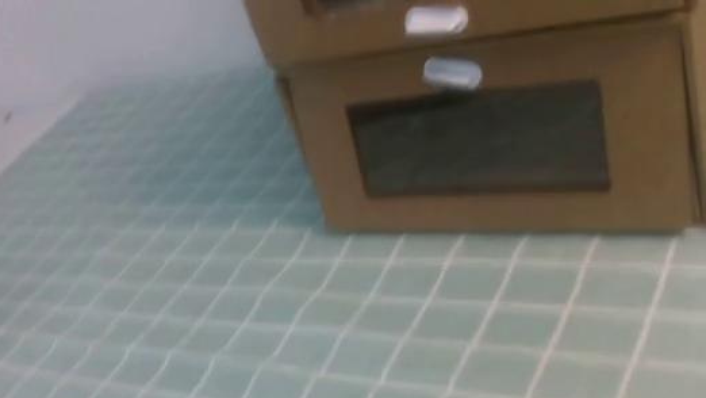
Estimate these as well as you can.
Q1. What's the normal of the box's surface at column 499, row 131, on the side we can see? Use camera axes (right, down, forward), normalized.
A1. x=-0.46, y=0.56, z=-0.69

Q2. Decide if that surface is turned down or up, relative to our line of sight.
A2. Down.

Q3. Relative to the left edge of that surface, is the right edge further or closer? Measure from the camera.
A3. Closer.

